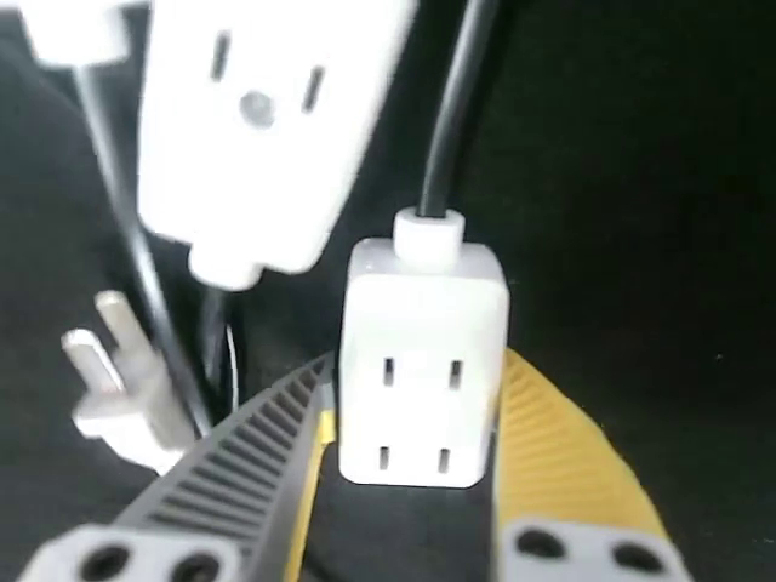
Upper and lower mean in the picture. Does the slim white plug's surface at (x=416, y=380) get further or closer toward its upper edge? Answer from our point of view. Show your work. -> Normal (right, down, forward): (0.00, 0.46, -0.89)
Result: Closer.
